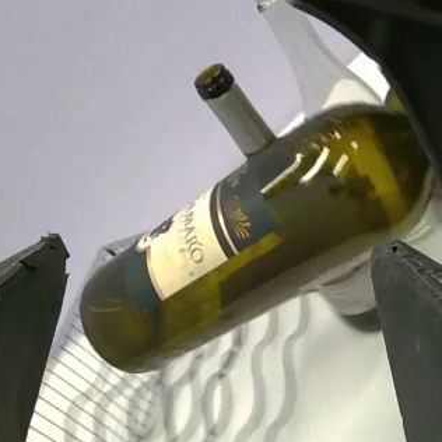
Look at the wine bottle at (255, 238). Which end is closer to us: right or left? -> Right
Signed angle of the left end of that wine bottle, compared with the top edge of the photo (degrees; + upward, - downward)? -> -33
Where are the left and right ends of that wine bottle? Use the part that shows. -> (91, 344) and (416, 133)
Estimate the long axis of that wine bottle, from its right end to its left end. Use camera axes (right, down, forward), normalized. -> [-0.72, 0.50, 0.49]
